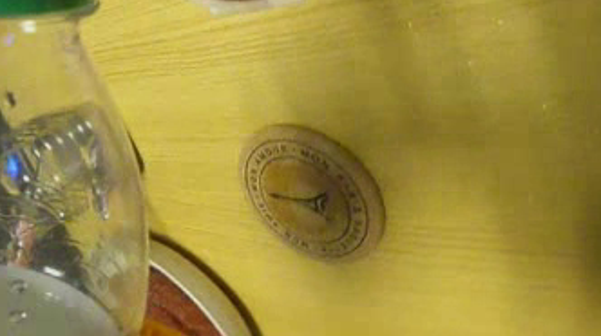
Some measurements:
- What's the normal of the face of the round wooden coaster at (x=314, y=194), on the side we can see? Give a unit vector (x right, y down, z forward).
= [-0.66, 0.51, -0.55]
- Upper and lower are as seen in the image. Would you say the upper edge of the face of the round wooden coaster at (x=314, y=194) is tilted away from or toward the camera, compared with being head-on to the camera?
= toward
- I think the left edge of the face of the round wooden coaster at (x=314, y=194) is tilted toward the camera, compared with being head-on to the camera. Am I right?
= no
